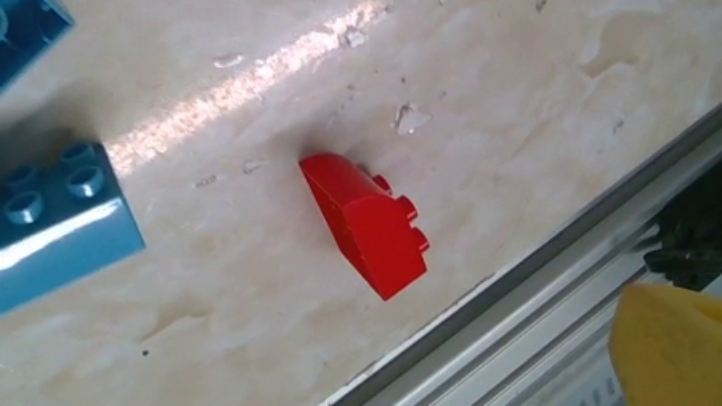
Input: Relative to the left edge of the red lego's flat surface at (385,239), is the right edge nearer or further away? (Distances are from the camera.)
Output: Further away
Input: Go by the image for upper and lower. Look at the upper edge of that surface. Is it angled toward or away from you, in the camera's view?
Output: Toward
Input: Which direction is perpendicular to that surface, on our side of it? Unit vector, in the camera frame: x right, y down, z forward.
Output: (0.44, 0.51, -0.74)
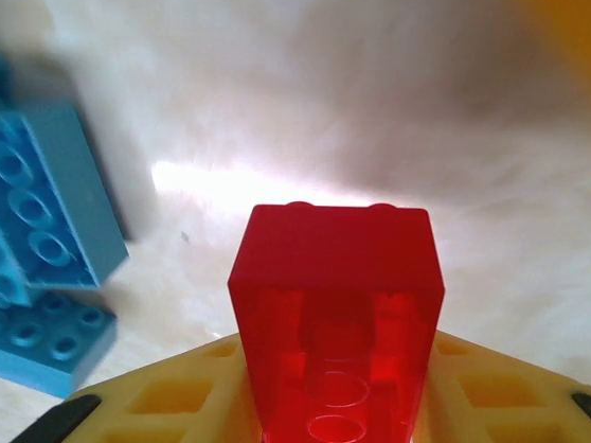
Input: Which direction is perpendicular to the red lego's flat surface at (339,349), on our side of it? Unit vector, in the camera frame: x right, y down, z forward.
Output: (-0.14, 0.59, -0.80)
